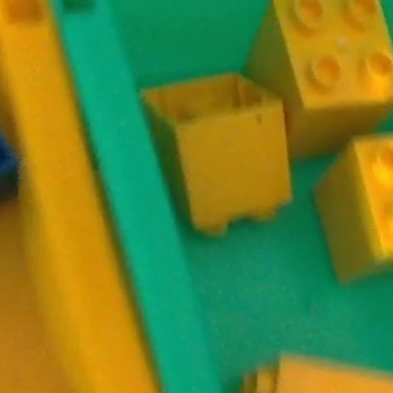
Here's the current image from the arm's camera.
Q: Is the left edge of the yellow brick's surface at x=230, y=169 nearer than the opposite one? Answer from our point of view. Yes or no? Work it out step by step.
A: Normal (right, down, forward): [0.34, 0.36, -0.87]
Result: Yes.
